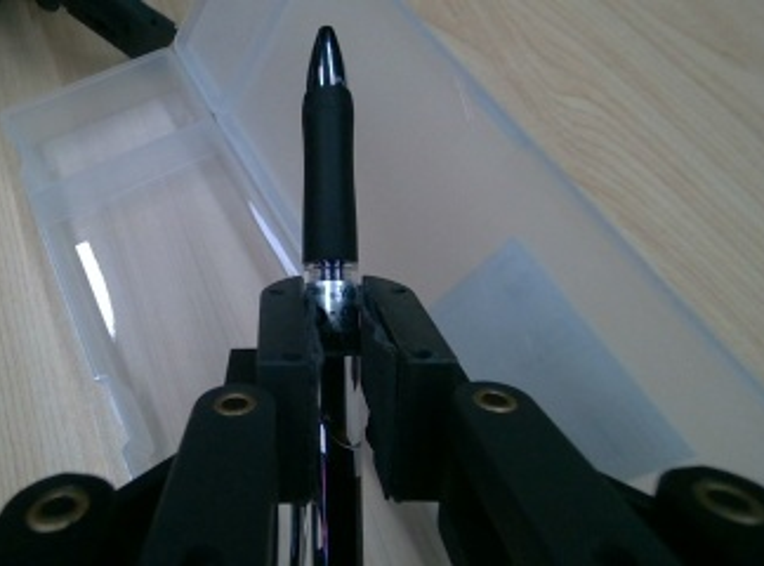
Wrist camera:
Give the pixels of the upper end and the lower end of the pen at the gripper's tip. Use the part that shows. x=325, y=27 and x=346, y=563
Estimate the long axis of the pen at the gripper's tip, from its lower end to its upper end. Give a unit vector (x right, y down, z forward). [-0.05, -0.98, 0.17]
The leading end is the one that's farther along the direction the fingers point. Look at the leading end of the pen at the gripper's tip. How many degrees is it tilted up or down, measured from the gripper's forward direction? 62 degrees up
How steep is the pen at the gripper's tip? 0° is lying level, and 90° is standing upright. 14 degrees
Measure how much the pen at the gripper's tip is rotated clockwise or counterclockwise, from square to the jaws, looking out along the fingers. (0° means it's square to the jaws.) 2 degrees counterclockwise
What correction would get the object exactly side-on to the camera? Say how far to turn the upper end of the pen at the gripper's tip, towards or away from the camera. turn it 12 degrees towards the camera
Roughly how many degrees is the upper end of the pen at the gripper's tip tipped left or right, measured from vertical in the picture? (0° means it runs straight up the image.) 2 degrees left
